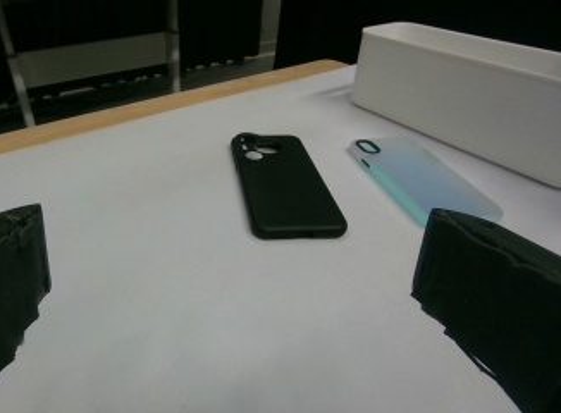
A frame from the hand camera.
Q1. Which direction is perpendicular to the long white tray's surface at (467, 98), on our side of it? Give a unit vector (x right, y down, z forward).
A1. (-0.75, 0.35, -0.56)

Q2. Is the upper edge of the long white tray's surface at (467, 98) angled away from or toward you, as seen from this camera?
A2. Toward

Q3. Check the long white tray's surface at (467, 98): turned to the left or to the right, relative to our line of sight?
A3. Left

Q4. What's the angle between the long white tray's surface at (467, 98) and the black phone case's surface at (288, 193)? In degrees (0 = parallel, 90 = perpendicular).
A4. 86 degrees

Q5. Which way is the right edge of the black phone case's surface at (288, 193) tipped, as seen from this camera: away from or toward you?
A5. Away

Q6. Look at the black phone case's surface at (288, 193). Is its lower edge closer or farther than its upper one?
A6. Closer

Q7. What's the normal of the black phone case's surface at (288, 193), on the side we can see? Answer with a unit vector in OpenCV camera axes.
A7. (0.15, -0.79, -0.59)

